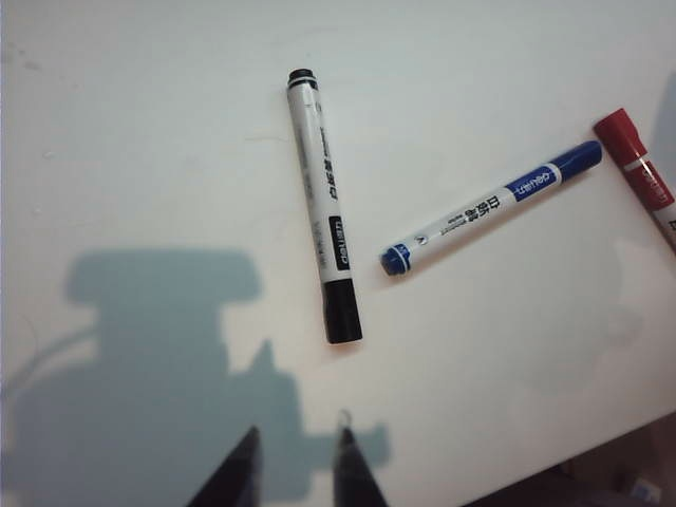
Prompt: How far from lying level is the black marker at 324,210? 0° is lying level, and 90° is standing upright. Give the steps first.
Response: Ends: upper 298,69; lower 347,341
Axis, lower to upper (right, down, forward): x=-0.18, y=-0.97, z=0.16
Up: x=0.16, y=-0.17, z=-0.97
Result: 1°

